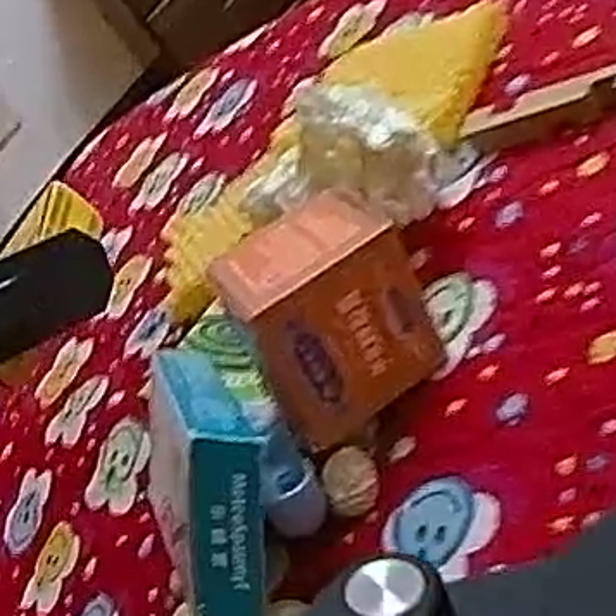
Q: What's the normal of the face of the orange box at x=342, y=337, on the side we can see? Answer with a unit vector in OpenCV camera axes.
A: x=0.34, y=0.32, z=-0.88
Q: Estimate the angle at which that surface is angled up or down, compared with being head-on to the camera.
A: down by 21 degrees
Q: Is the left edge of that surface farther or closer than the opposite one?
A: closer
